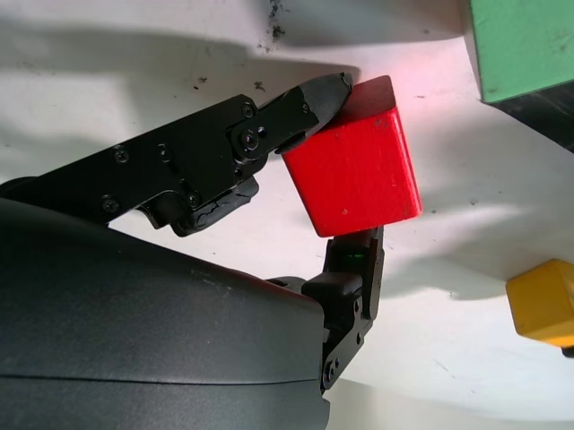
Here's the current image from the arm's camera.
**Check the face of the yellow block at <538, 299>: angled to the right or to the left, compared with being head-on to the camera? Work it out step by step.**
Normal (right, down, forward): (-0.94, -0.29, -0.17)
Result: left

